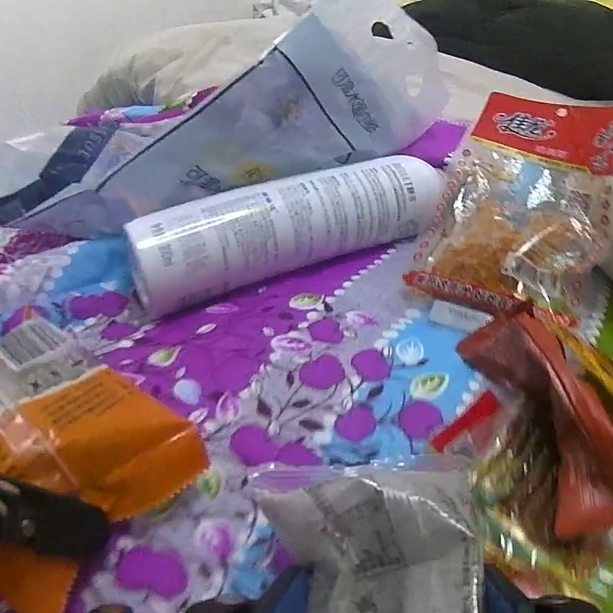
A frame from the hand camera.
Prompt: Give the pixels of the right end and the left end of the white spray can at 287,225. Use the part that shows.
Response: 446,187 and 132,279

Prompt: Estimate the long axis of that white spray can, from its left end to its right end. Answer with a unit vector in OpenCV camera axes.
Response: (0.87, -0.32, 0.38)

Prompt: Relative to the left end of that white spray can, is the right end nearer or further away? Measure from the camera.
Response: Further away.

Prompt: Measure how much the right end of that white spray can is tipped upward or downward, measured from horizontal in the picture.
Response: 16° upward.

